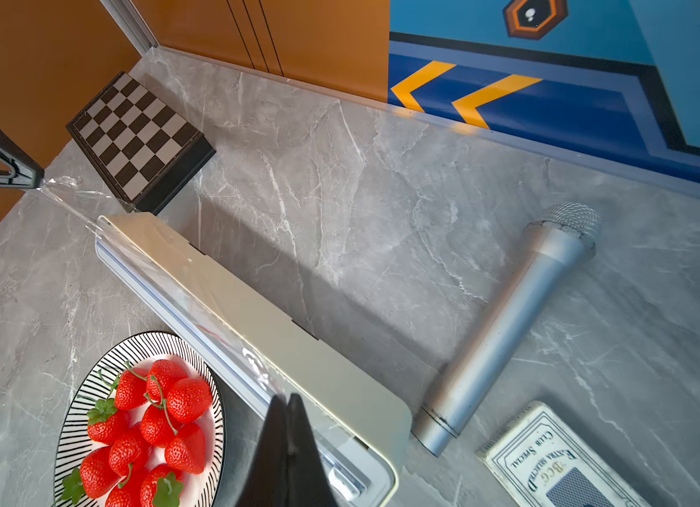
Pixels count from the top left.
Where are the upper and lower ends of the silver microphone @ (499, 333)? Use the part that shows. (581, 204) and (426, 448)
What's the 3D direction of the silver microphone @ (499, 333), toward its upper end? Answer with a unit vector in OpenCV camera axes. (0.58, -0.80, 0.18)
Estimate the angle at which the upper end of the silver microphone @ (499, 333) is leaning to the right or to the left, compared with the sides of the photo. 32° right.
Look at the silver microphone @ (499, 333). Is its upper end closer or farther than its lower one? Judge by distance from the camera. Farther.
